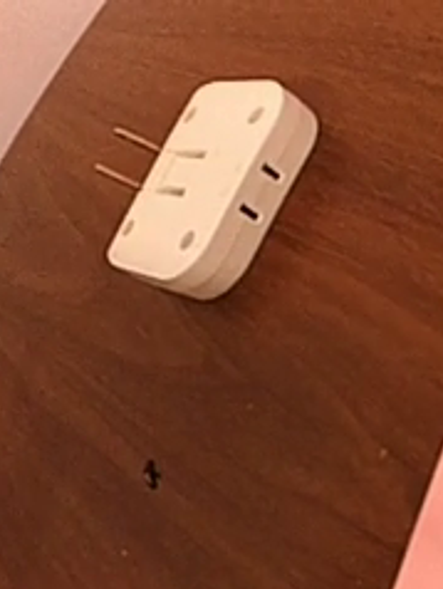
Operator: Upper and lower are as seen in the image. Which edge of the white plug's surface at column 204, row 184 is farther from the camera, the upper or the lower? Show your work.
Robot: Normal (right, down, forward): (-0.72, -0.40, -0.57)
Result: The upper edge.
